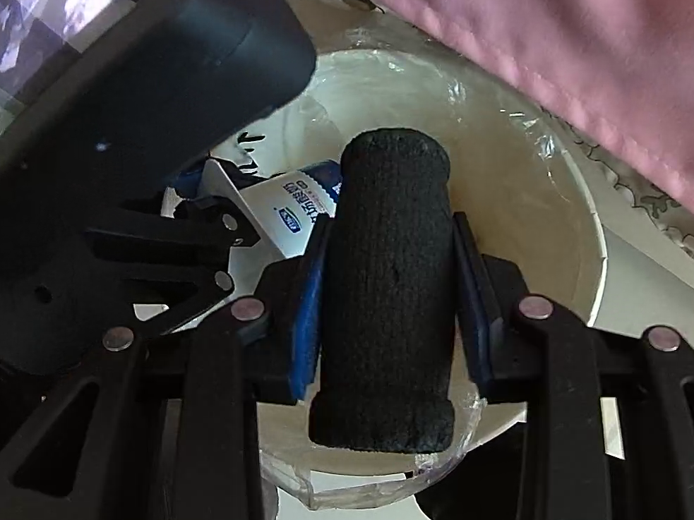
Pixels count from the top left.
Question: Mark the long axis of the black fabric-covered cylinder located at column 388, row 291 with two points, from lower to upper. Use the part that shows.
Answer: column 378, row 451 and column 397, row 129

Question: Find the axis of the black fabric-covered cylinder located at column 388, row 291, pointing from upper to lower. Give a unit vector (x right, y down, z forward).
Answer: (-0.10, 0.92, -0.38)

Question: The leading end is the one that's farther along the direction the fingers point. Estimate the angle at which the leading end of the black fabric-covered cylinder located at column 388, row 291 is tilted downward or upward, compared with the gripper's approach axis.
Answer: 34 degrees upward

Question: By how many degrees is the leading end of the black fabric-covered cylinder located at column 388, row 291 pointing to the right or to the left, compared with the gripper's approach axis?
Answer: 4 degrees to the right

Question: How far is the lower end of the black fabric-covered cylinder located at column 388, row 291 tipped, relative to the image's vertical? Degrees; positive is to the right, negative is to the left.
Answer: -3

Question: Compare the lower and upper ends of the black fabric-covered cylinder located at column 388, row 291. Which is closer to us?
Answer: The lower end

